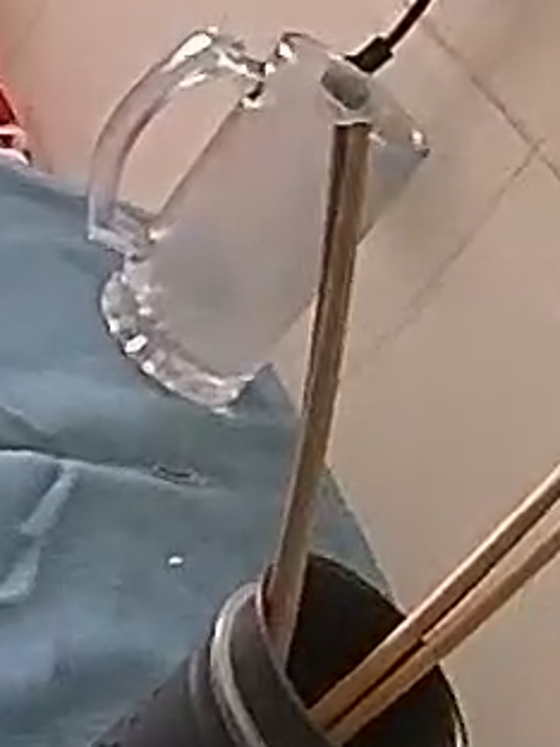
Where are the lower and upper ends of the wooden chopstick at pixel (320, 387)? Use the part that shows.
(267, 659) and (354, 113)
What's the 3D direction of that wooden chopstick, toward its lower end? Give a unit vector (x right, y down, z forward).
x=-0.15, y=0.96, z=0.24
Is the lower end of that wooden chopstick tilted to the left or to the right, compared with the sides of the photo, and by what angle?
left by 9 deg
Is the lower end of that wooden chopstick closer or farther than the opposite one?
farther
